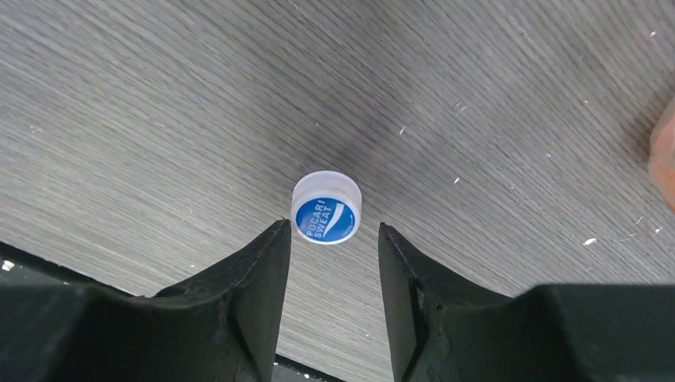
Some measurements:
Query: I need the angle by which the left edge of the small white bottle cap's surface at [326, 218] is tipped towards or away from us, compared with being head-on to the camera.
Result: Towards by 1°.
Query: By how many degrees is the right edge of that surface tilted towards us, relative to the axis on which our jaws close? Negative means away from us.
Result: -3
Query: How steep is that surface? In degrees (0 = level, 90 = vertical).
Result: 11°.
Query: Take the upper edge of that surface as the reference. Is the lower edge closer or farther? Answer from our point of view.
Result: Farther.
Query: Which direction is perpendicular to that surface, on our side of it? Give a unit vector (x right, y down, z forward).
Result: x=0.04, y=0.44, z=-0.90
